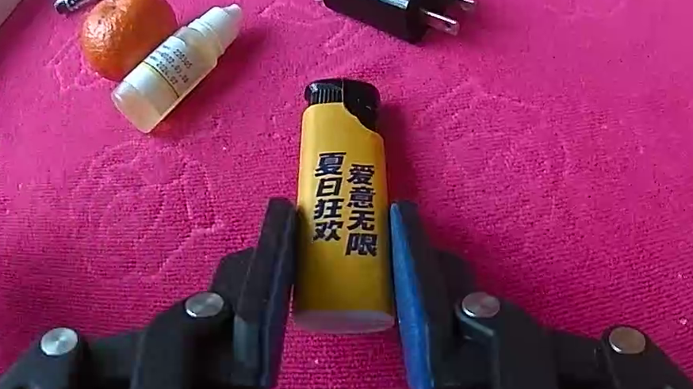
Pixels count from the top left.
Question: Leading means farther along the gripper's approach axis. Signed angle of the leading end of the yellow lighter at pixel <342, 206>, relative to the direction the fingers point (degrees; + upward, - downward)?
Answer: 27

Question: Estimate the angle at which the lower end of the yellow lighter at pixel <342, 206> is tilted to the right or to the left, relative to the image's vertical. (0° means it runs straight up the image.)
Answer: 2° to the right

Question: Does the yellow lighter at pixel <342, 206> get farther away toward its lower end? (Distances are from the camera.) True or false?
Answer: false

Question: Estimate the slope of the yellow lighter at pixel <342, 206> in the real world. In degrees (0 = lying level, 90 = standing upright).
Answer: 7°

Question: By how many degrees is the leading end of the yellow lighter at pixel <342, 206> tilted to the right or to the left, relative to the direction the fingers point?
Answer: 2° to the left

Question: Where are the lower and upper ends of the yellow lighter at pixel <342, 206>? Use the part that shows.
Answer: <347, 333> and <338, 78>

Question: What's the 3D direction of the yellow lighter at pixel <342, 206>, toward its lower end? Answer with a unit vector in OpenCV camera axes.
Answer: (0.04, 0.82, -0.58)

